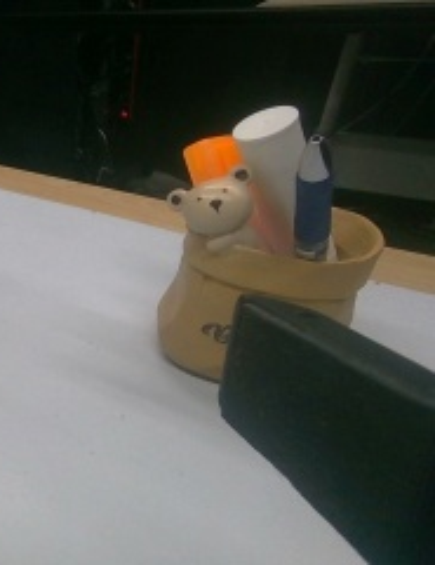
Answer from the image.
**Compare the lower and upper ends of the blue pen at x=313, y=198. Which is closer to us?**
The upper end

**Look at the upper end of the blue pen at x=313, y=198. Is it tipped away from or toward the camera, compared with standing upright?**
Toward the camera

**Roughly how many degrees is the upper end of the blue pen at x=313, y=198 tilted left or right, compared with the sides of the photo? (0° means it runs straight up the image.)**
Right by 1°

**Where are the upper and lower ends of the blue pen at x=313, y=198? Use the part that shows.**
x=314, y=135 and x=311, y=260

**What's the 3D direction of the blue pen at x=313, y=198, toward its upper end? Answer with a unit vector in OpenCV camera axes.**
(-0.09, -0.59, -0.80)

